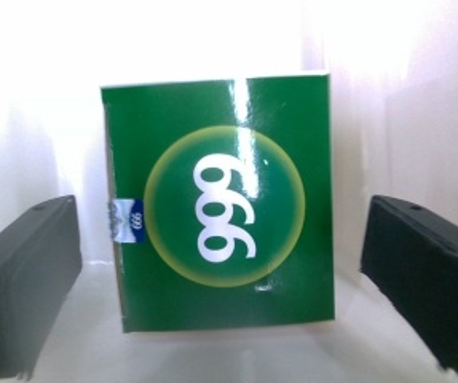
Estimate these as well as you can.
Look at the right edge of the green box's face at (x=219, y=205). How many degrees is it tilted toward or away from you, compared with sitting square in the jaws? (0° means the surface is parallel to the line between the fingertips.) 2 degrees toward me
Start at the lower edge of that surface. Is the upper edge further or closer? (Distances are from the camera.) Closer
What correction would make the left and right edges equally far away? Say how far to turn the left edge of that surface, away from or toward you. Turn it 3 degrees away from me
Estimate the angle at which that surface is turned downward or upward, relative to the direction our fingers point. 11 degrees upward
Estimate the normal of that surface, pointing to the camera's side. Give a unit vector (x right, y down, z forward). [0.08, 0.12, -0.99]
